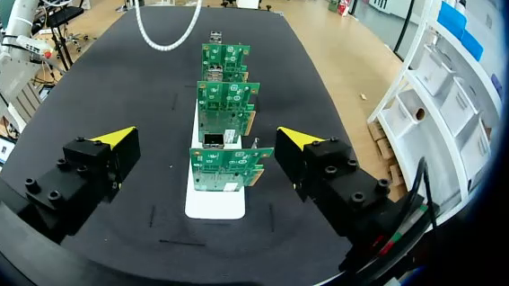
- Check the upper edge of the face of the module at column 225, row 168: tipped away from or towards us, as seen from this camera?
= towards
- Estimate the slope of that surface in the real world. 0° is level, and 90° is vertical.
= 89°
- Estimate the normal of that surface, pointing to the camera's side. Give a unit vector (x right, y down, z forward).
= [0.12, 0.86, -0.50]
